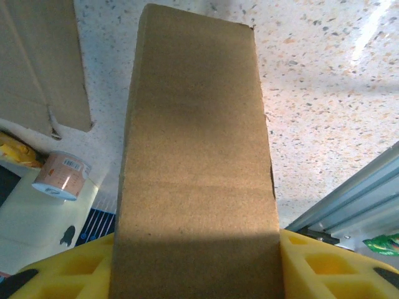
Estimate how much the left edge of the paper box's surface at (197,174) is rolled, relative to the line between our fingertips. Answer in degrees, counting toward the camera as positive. 16
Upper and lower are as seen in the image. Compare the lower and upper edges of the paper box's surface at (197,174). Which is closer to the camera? lower
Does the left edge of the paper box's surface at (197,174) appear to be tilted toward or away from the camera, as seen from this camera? toward
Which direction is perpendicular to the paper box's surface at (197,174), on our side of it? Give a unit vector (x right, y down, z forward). [0.26, -0.37, -0.89]
